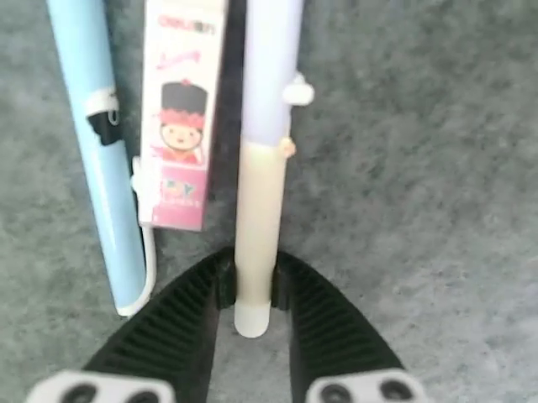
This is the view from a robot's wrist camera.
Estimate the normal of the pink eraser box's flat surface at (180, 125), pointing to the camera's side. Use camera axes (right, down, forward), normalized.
x=-0.01, y=0.43, z=-0.90
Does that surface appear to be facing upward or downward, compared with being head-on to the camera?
Down
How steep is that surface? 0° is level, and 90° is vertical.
1 deg
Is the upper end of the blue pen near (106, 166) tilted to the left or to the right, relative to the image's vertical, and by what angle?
11 deg left
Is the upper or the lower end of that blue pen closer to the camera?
Upper
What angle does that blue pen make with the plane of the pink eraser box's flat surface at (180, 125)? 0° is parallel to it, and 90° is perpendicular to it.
1 deg
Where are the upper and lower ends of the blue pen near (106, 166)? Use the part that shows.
(74, 0) and (135, 314)
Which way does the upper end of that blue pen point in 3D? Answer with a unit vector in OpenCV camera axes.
x=0.01, y=-0.90, z=-0.44
